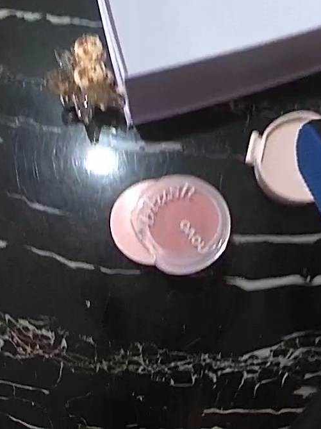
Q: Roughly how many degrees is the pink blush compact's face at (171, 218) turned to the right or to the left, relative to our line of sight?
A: right by 4°
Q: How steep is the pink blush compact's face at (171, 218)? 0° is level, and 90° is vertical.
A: 3°
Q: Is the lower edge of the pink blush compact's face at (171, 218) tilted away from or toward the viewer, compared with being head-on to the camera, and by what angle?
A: toward by 8°
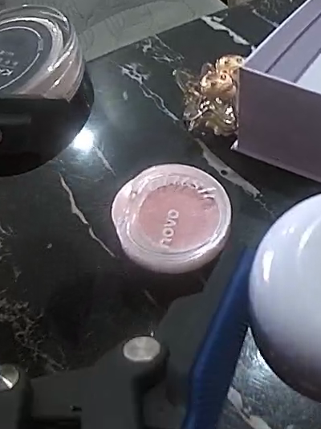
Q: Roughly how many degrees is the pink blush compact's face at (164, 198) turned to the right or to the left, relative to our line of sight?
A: left by 8°
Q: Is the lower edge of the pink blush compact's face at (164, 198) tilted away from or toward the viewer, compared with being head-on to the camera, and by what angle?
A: toward by 38°
